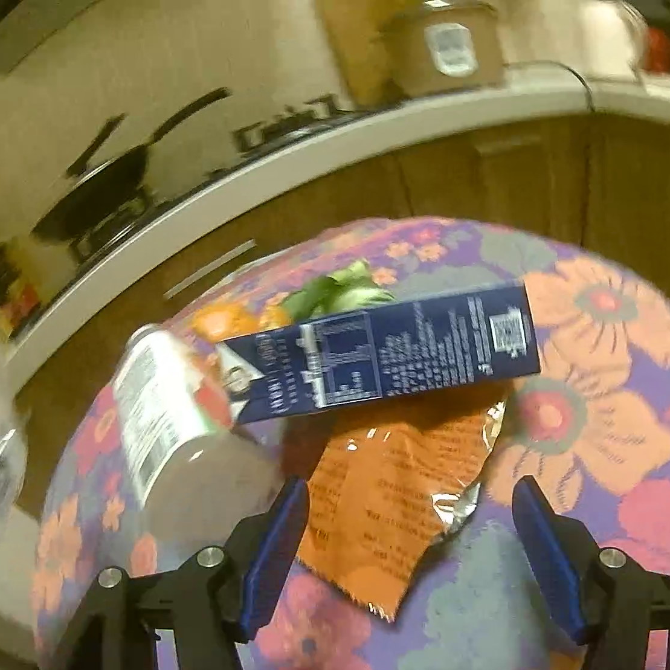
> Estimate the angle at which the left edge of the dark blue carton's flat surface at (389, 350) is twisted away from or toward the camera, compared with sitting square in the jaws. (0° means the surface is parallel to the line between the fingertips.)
3° away.
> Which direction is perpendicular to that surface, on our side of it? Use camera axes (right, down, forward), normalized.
x=-0.26, y=-0.02, z=-0.97
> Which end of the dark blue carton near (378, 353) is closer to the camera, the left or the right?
Right.
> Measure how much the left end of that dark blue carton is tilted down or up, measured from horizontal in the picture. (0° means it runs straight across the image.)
13° down.
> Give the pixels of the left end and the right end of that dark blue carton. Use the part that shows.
(225, 390) and (532, 322)
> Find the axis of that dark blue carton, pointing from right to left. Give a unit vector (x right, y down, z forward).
x=-0.94, y=0.23, z=0.25
